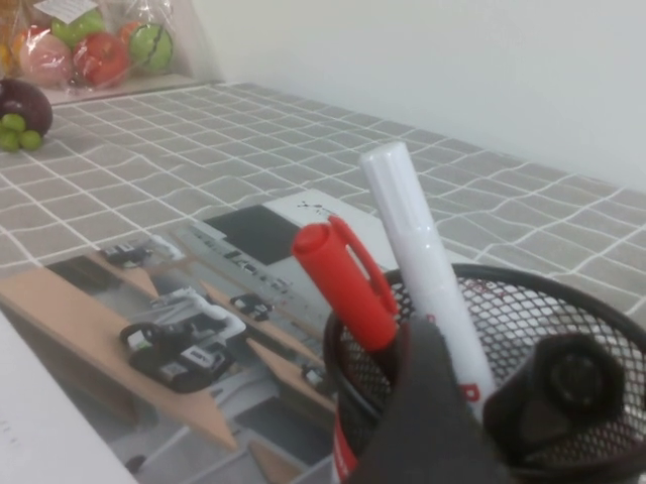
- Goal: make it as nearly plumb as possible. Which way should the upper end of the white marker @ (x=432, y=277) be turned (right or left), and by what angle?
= turn it 29 deg right
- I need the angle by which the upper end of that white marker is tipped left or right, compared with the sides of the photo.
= 23 deg left
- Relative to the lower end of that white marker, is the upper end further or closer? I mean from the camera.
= closer
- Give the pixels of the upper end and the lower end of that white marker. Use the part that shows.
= (x=376, y=149) and (x=491, y=415)
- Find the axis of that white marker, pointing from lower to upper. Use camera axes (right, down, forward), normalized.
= (-0.41, -0.87, -0.25)
